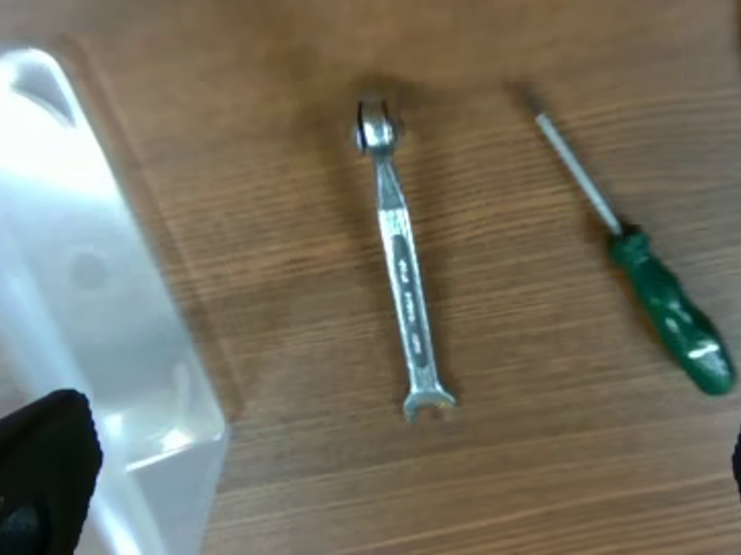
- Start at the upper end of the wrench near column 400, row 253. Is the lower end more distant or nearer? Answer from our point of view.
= more distant
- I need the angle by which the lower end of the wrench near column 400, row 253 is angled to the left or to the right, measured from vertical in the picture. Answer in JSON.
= {"direction": "right", "degrees": 10}
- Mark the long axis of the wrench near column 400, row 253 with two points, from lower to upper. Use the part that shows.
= column 430, row 417 and column 371, row 96
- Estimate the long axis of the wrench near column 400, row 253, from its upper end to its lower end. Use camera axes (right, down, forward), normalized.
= x=0.18, y=0.82, z=0.55
